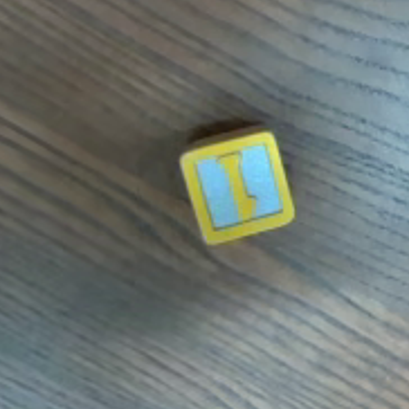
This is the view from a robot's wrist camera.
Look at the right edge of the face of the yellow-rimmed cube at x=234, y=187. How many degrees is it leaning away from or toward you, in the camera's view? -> 2° toward me.
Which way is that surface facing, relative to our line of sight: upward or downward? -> Downward.
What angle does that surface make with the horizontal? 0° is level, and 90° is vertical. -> 2°.
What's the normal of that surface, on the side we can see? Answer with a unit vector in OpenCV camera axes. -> (-0.07, 0.20, -0.98)
